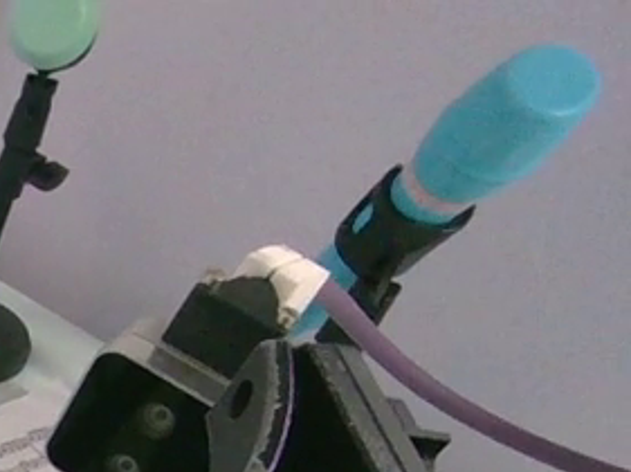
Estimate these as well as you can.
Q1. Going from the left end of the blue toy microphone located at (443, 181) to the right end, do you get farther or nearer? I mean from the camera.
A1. nearer

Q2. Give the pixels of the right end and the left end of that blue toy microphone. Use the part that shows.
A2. (584, 56) and (329, 284)

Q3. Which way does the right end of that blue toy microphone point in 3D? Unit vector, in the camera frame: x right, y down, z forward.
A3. [0.45, -0.52, -0.72]

